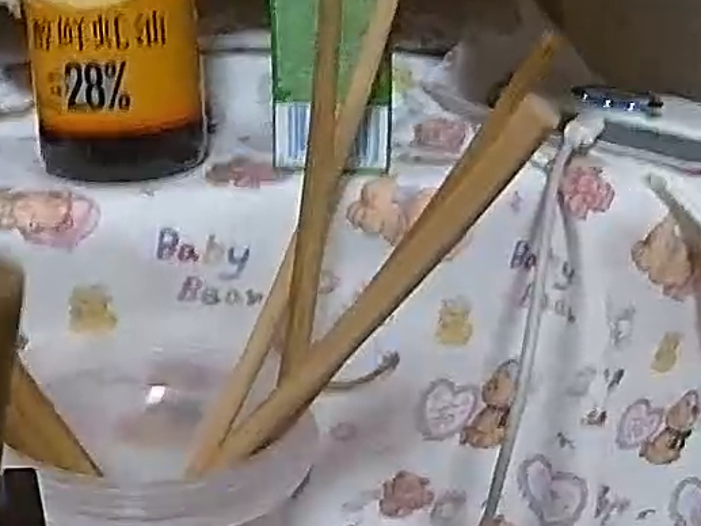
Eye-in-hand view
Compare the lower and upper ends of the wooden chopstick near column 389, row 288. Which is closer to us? Upper.
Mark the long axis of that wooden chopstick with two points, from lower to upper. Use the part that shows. column 220, row 468 and column 542, row 97
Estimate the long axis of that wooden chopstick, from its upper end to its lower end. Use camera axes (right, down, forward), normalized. x=-0.47, y=0.58, z=0.66
